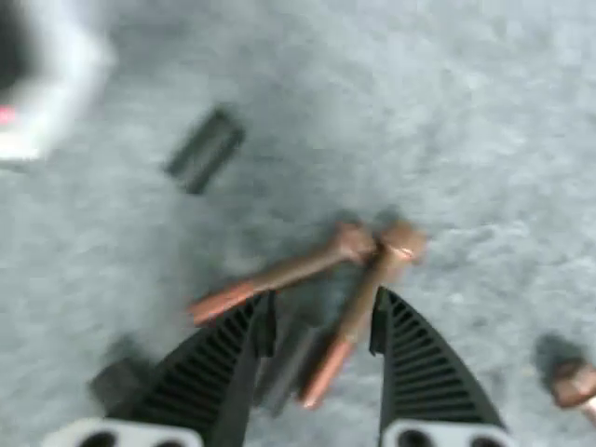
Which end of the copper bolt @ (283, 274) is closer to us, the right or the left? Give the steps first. Ends: left (191, 315); right (372, 235)
Axis, right to left (right, down, forward): x=-0.91, y=0.41, z=0.12
Result: The right end.
